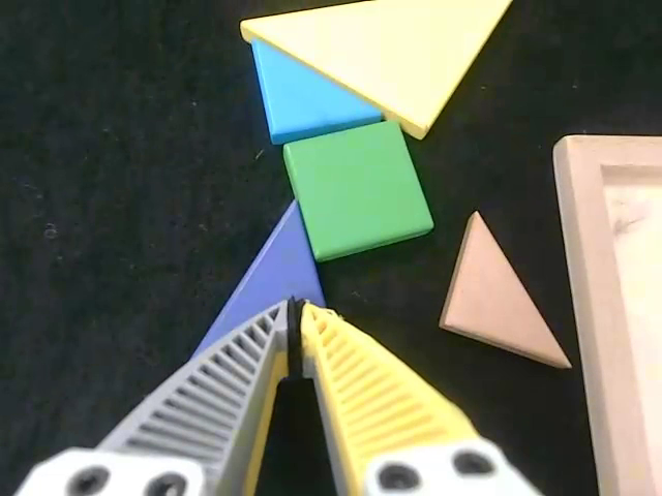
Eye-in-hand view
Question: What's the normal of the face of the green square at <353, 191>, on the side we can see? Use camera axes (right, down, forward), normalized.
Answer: [0.08, -0.25, -0.96]

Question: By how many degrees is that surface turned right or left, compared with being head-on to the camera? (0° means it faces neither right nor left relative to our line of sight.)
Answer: Right by 8°

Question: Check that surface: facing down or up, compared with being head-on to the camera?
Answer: Up

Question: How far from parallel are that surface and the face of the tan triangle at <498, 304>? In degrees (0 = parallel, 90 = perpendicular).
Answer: 3°

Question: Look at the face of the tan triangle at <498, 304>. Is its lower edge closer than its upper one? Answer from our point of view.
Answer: Yep

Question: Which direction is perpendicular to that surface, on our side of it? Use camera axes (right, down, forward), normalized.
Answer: [0.04, -0.30, -0.95]

